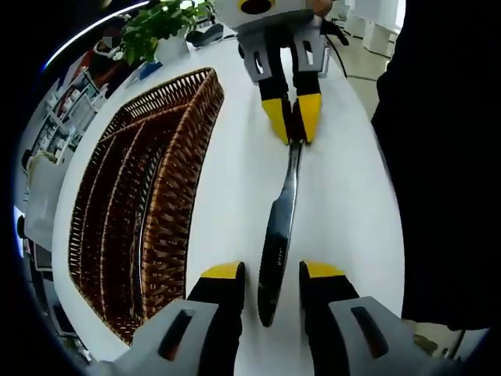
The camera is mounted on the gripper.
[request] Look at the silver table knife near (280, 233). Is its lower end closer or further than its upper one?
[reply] closer
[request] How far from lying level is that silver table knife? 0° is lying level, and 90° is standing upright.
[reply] 1°
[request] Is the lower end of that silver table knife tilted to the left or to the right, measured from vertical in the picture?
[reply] left
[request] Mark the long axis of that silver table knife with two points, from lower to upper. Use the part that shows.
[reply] (258, 325) and (297, 139)
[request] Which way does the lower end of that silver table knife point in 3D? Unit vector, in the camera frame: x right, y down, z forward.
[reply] x=-0.26, y=0.89, z=-0.37
